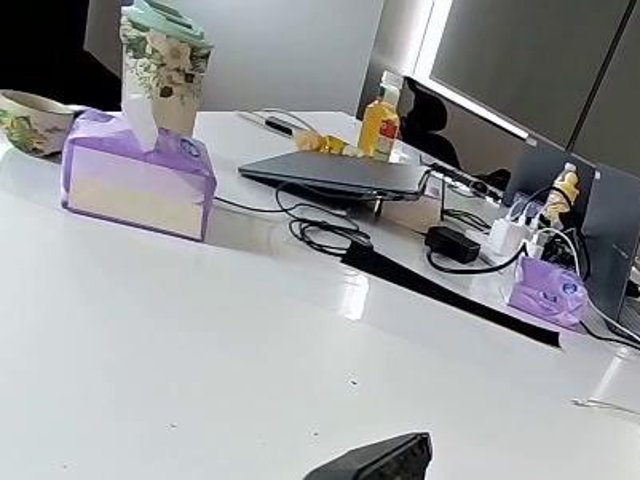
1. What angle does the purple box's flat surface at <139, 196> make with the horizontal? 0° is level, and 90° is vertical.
83 degrees
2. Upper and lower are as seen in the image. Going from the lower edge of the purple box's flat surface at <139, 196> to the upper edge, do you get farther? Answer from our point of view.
no
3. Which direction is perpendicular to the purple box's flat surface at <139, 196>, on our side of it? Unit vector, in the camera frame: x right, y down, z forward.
[0.15, 0.23, -0.96]
